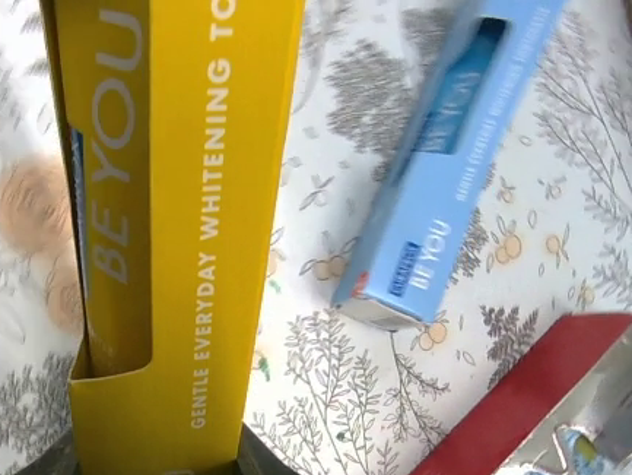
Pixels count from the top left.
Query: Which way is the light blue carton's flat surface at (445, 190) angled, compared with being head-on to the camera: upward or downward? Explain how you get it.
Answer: Normal (right, down, forward): (0.30, -0.20, -0.93)
Result: up
